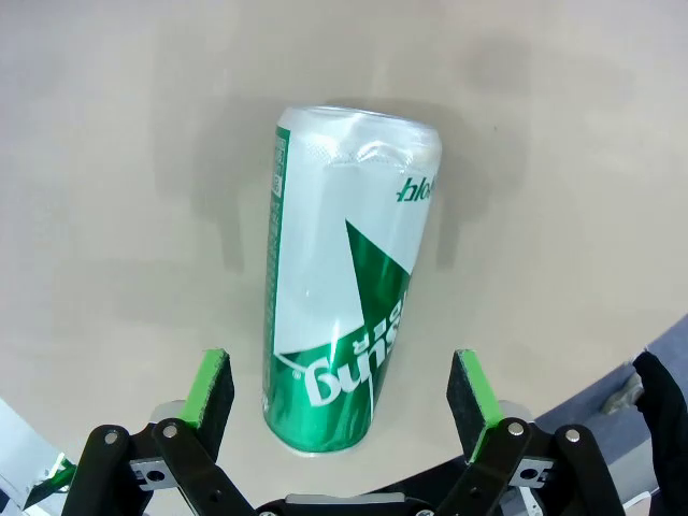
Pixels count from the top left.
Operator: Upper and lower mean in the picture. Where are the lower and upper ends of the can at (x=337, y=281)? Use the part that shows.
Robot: (x=319, y=453) and (x=356, y=109)
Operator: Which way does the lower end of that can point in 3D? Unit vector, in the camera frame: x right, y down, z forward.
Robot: (-0.10, 0.92, 0.39)
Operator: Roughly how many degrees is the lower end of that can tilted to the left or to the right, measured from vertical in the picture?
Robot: left by 6°
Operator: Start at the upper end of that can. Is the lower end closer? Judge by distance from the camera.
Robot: nope
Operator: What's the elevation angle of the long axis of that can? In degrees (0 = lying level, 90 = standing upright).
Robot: 3°
